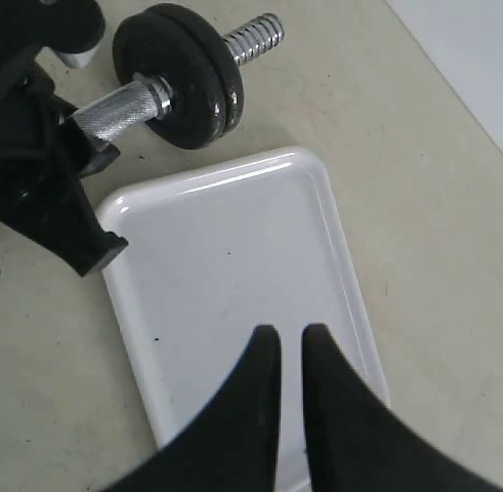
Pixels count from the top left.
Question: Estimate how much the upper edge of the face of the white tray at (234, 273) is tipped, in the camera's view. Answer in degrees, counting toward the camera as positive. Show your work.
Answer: Normal (right, down, forward): (0.42, -0.05, -0.91)
Result: 0

